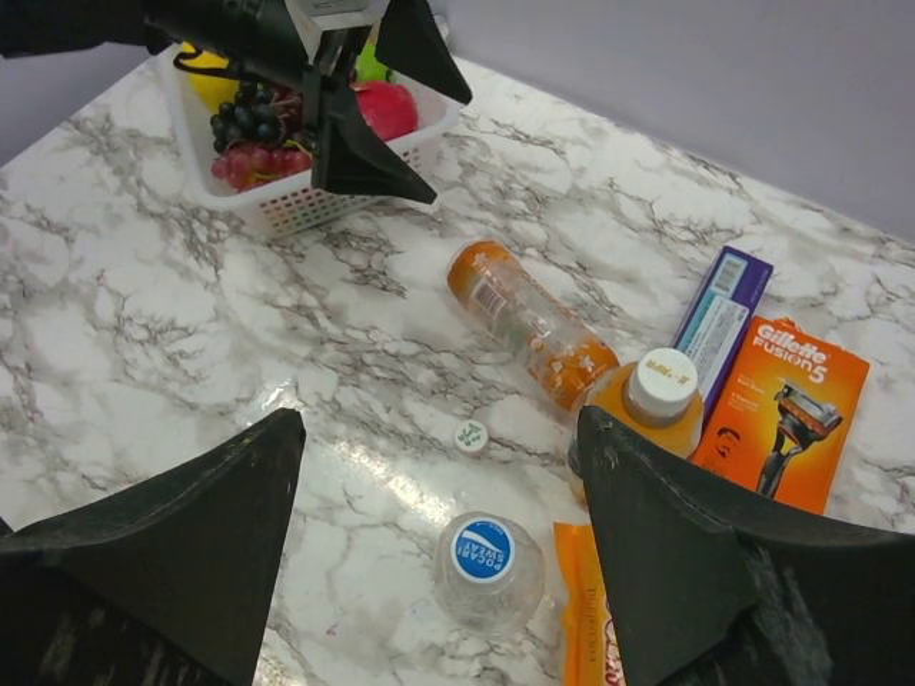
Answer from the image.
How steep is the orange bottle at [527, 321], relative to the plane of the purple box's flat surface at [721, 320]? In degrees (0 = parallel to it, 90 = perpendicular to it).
4 degrees
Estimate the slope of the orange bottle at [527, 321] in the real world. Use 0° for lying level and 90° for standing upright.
4 degrees
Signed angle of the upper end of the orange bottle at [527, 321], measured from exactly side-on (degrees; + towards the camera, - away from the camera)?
-26
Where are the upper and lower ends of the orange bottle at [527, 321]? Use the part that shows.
[460, 252] and [595, 391]
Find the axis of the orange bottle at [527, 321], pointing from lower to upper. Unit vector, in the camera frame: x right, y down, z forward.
x=-0.58, y=-0.67, z=0.47
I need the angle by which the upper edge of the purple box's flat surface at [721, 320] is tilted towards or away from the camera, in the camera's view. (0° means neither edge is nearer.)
31 degrees away
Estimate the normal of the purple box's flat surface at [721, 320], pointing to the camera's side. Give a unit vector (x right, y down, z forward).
x=-0.08, y=-0.47, z=-0.88
